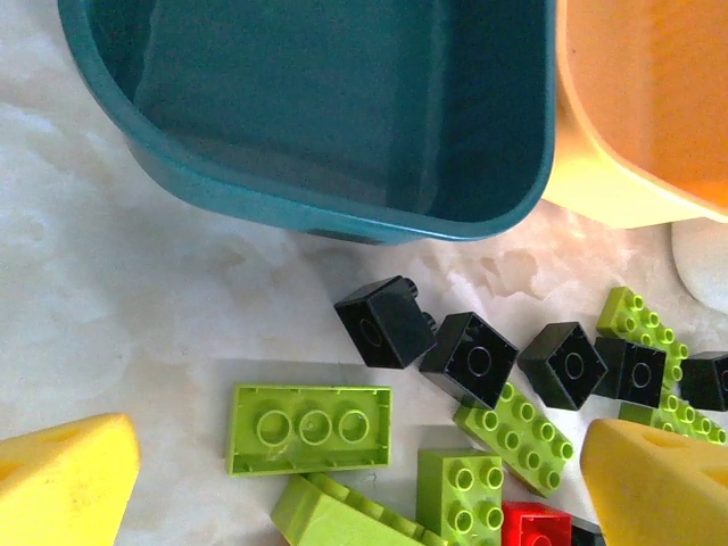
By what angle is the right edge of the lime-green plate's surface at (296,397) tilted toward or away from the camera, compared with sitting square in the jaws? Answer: away by 26 degrees
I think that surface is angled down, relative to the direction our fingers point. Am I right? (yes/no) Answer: no
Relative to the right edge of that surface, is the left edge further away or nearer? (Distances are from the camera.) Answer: nearer
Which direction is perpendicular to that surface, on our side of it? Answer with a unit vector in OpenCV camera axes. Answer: x=0.45, y=-0.14, z=-0.88
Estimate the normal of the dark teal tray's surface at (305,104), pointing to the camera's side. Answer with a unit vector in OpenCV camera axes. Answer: x=0.42, y=-0.15, z=-0.89
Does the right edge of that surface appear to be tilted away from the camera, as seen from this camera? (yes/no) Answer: yes
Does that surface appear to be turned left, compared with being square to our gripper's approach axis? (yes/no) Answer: no
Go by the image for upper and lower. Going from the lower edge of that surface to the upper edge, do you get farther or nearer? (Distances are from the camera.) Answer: farther
